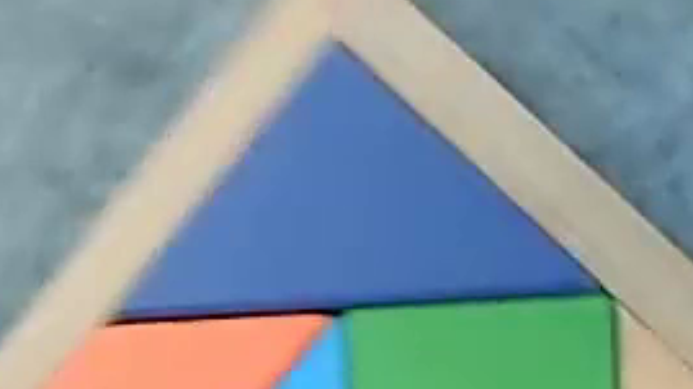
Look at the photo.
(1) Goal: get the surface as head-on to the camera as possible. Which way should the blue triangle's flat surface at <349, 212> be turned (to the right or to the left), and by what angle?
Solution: turn it 18 deg to the right
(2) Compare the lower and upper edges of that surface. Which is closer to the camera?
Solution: the lower edge
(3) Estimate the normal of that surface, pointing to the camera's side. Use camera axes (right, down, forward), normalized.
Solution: [-0.31, -0.19, -0.93]
